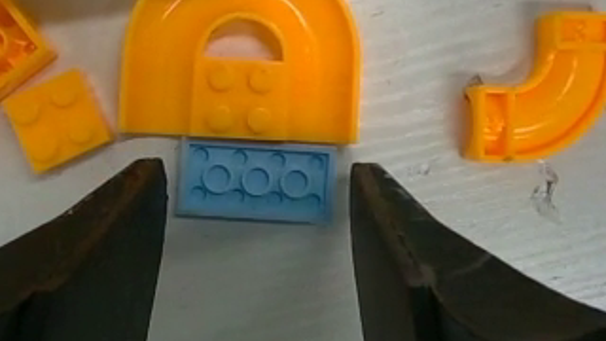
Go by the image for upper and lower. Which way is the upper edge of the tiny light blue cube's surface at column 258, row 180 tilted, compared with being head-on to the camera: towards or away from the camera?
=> Towards
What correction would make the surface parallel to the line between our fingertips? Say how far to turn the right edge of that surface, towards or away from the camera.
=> Turn it towards the camera by 4 deg
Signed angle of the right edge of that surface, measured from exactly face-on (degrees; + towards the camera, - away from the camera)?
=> -1
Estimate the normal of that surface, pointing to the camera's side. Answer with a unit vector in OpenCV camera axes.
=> [0.08, 0.17, -0.98]
